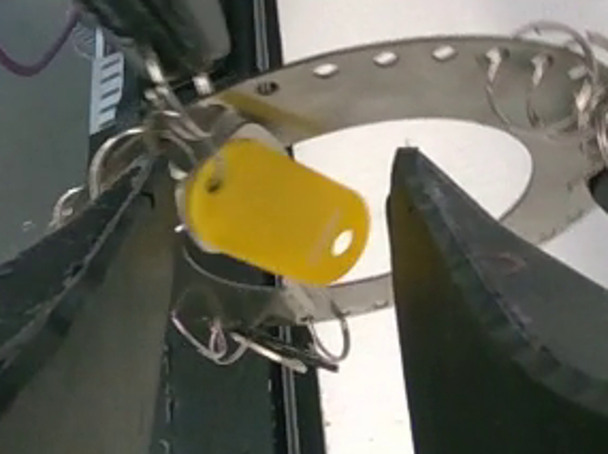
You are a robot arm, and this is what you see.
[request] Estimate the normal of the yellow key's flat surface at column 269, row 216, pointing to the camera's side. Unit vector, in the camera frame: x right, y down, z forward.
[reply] (0.54, 0.40, -0.74)
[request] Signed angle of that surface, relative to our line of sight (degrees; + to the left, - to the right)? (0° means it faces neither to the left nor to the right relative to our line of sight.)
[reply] -34
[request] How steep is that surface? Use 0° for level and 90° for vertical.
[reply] 79°
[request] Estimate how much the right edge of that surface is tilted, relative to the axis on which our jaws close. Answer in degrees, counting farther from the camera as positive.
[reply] 32
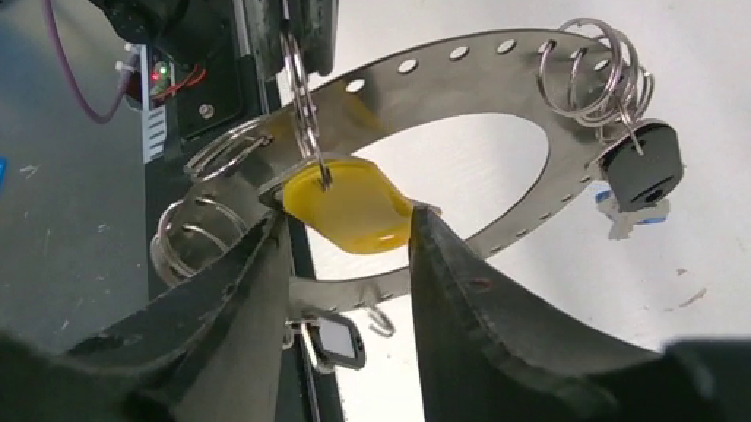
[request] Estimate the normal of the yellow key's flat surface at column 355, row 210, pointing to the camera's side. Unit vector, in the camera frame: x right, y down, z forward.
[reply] (0.16, 0.76, -0.64)
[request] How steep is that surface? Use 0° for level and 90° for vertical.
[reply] 74°
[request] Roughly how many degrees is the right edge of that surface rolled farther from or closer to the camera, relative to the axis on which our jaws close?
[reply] 8° farther
